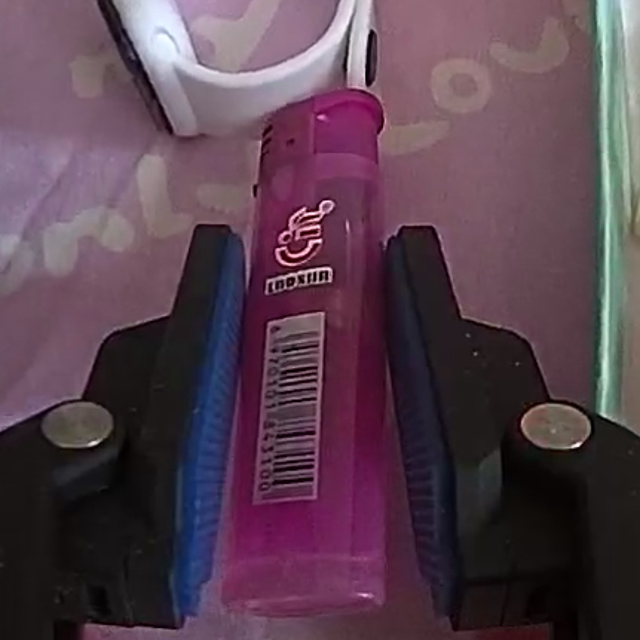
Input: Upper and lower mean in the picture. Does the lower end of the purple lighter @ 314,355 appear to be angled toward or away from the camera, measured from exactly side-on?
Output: Toward the camera.
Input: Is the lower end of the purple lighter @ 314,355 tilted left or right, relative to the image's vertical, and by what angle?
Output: 1 deg left.
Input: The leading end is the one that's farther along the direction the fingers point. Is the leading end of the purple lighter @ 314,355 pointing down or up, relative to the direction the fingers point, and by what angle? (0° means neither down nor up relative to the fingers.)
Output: 38 deg up.
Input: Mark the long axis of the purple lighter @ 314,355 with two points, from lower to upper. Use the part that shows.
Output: 309,617 and 319,89
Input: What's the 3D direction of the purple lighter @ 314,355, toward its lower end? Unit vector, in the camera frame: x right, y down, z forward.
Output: (-0.01, 0.95, -0.31)
